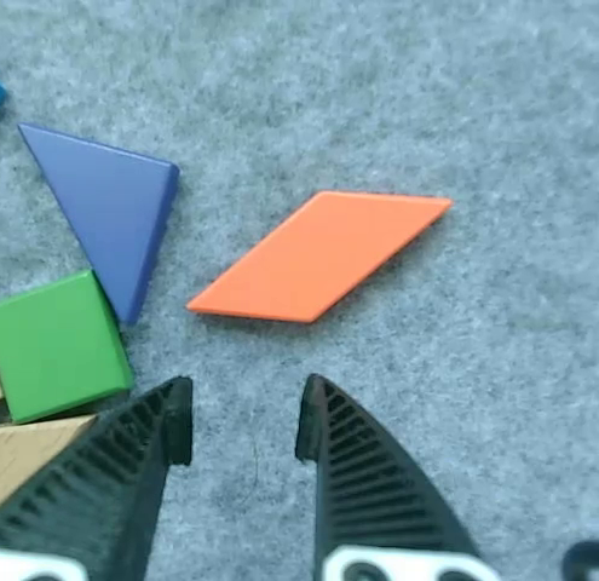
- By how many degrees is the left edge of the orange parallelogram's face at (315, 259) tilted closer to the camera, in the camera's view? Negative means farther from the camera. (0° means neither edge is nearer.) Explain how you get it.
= Normal (right, down, forward): x=0.01, y=-0.01, z=-1.00
Result: 2
